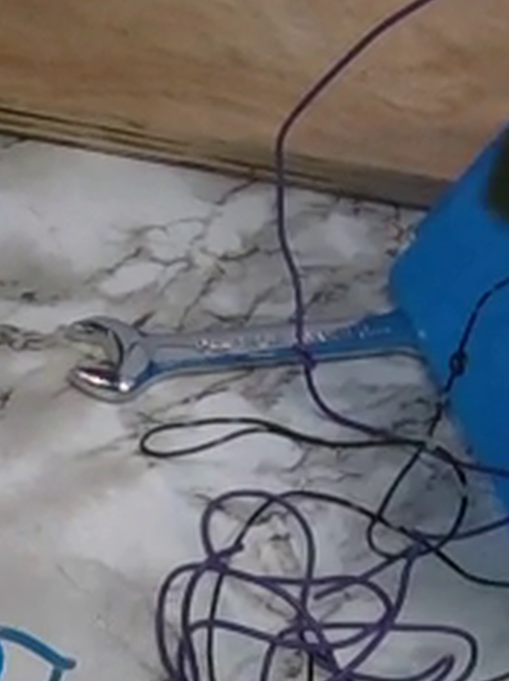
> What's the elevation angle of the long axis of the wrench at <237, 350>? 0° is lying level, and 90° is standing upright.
1°
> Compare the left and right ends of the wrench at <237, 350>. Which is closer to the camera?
Left
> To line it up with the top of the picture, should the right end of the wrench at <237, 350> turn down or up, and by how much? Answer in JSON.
{"turn": "down", "degrees": 4}
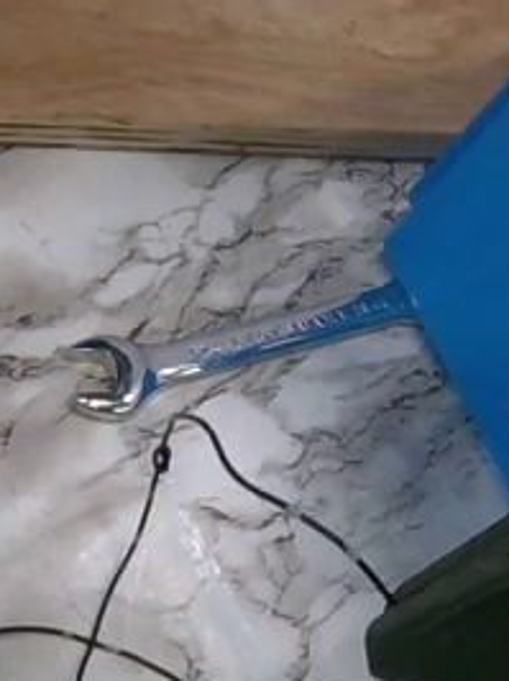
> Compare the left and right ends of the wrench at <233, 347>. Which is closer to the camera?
Left
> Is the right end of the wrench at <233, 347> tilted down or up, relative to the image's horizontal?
Up
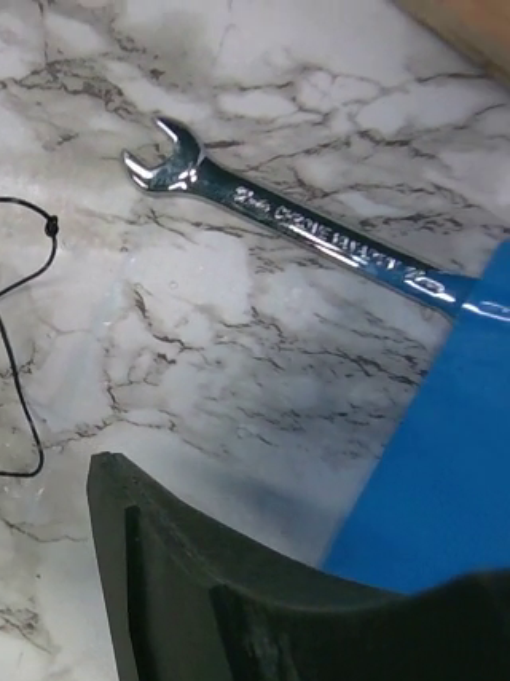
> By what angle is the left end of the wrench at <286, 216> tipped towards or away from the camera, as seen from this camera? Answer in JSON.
{"direction": "towards", "degrees": 5}
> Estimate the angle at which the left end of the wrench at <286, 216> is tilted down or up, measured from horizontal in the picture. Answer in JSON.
{"direction": "up", "degrees": 26}
